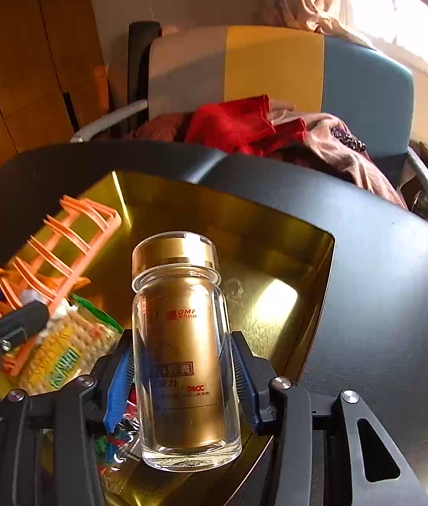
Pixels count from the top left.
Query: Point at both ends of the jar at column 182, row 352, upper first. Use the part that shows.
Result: column 173, row 231 and column 192, row 471
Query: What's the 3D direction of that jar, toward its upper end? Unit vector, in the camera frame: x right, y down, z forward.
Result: x=-0.13, y=-0.89, z=0.44
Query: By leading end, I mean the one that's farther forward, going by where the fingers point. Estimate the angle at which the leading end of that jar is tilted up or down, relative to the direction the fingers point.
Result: up by 53 degrees
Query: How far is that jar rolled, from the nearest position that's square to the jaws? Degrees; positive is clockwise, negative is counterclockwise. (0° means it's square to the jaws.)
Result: -6
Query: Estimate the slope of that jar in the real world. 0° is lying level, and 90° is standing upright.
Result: 16 degrees
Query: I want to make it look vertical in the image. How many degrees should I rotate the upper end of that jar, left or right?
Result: turn it right by 5 degrees
